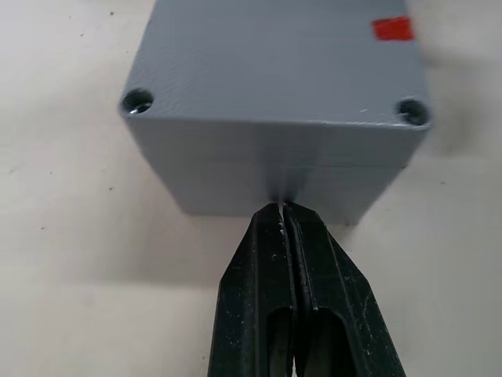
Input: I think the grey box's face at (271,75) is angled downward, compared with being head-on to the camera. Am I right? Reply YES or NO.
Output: NO
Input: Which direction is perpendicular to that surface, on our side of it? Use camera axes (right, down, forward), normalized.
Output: [-0.01, -0.47, -0.88]
